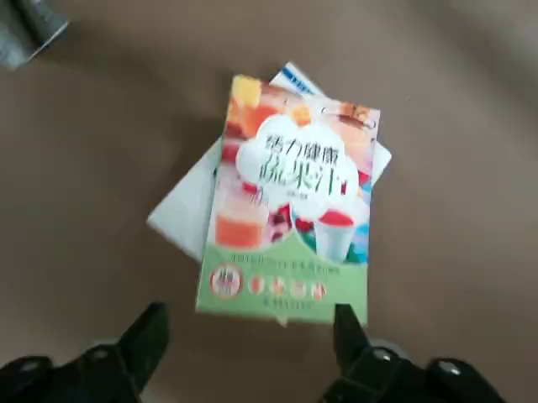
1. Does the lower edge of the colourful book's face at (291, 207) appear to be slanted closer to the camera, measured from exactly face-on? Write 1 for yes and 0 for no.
1
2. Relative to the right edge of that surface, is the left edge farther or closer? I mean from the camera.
Closer
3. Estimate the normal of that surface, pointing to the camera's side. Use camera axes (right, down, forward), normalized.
x=0.26, y=-0.19, z=-0.95
